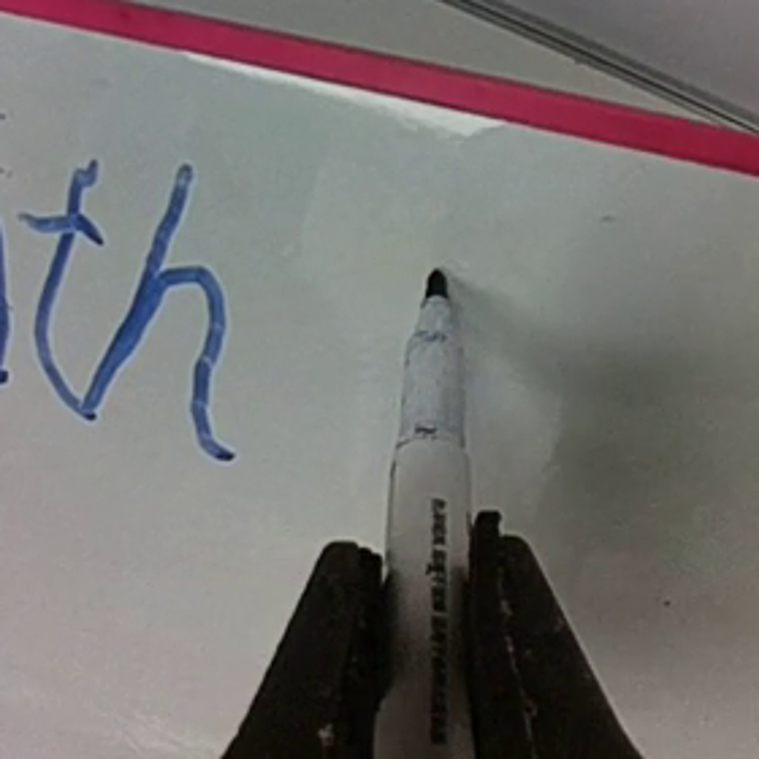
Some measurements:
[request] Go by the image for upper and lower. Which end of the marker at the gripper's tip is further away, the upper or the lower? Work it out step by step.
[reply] Ends: lower column 421, row 758; upper column 437, row 272
Axis, upper to lower (right, down, forward): [-0.07, 0.54, -0.84]
Result: the upper end
